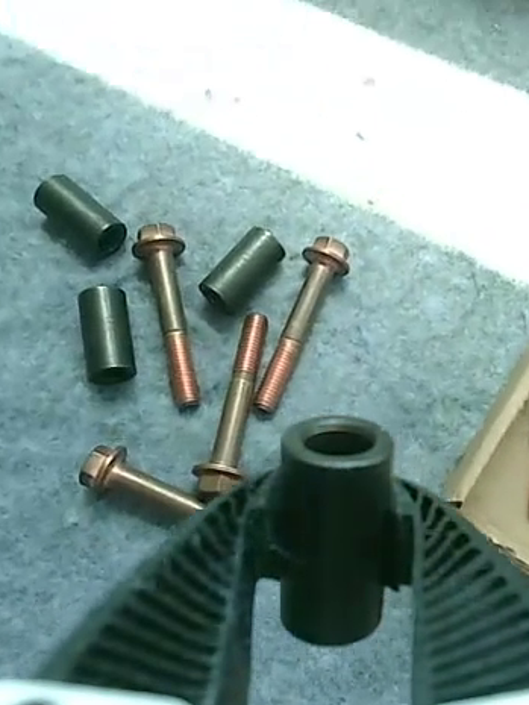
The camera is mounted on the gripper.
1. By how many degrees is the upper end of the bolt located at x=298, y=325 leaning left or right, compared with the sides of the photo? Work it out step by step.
Ends: upper x=335, y=238; lower x=261, y=412
Result: 23° right
